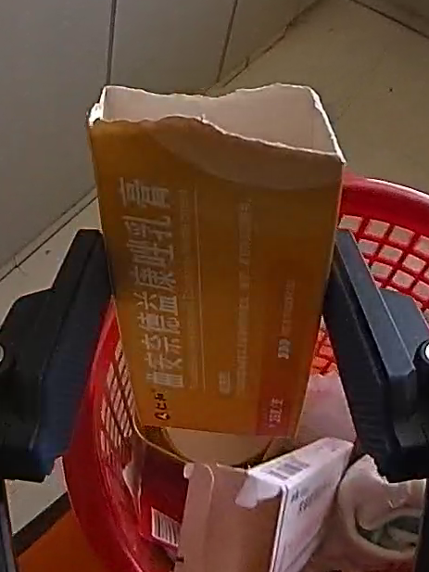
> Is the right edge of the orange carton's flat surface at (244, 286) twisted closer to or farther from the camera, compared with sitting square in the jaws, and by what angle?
Closer by 8°
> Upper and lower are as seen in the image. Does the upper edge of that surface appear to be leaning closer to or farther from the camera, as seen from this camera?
Closer
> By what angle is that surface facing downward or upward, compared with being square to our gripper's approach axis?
Down by 11°
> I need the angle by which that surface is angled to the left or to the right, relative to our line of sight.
Left by 8°
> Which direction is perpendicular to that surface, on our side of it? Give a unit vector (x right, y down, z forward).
(-0.13, 0.71, -0.69)
